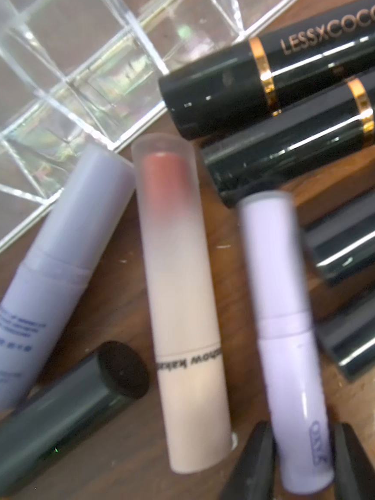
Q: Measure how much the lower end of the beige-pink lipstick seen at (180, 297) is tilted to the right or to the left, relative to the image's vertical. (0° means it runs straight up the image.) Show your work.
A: Ends: lower (203, 470); upper (158, 133)
Result: to the right by 8°
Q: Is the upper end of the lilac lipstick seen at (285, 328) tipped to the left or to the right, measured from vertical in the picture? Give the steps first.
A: Ends: upper (264, 191); lower (310, 494)
Result: to the left
